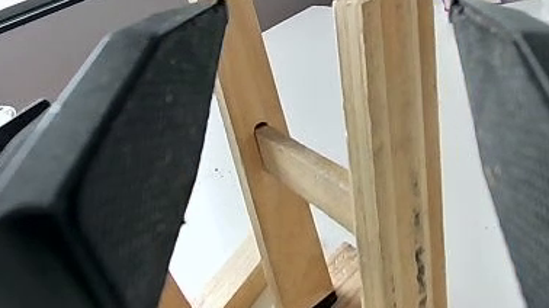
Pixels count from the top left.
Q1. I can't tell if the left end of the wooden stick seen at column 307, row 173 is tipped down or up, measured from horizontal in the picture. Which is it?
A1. Up

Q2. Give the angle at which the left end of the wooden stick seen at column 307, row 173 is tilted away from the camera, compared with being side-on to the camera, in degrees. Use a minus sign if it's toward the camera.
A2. 49

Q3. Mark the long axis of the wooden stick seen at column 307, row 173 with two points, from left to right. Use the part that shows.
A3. column 253, row 135 and column 363, row 214

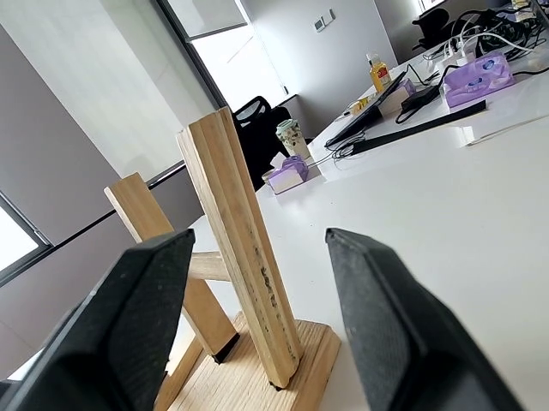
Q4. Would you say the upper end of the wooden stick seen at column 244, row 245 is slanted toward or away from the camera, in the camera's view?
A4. Toward

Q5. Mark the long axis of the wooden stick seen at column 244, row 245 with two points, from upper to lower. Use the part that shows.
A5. column 201, row 114 and column 289, row 385

